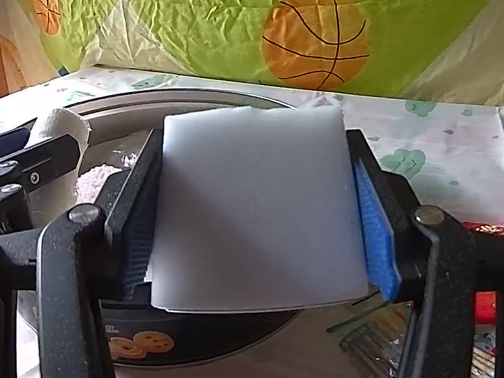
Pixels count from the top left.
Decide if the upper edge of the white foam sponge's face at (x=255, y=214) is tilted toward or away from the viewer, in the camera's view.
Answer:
Away
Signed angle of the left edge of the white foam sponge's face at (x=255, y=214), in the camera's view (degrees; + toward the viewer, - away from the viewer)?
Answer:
-3
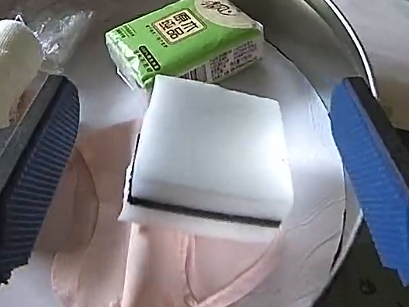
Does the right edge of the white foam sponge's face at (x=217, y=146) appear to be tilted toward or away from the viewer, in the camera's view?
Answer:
Away
